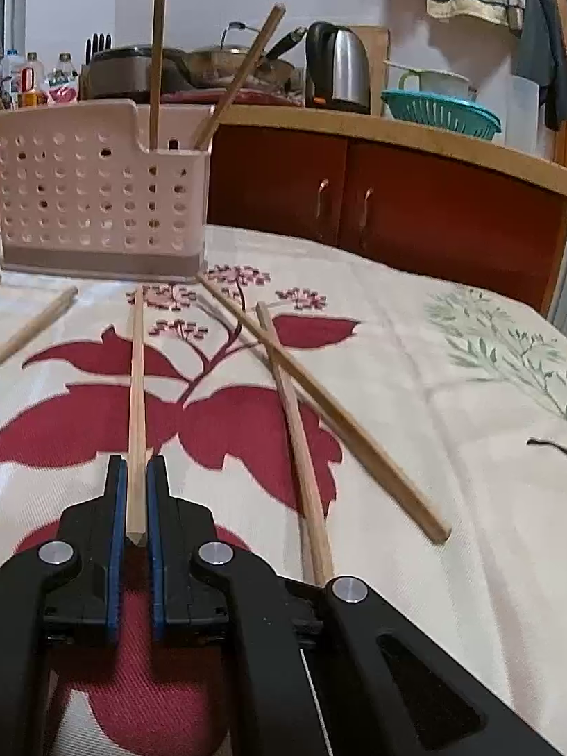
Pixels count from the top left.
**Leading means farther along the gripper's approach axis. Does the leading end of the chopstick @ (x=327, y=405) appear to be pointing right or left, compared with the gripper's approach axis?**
left

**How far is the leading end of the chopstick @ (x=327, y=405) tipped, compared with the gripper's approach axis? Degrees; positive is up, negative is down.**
16

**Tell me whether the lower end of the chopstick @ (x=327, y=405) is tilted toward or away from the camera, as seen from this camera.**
toward the camera

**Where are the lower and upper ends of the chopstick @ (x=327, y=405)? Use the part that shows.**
(x=443, y=542) and (x=199, y=274)

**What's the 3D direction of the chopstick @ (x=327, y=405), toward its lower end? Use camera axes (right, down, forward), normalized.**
x=0.49, y=0.53, z=-0.69

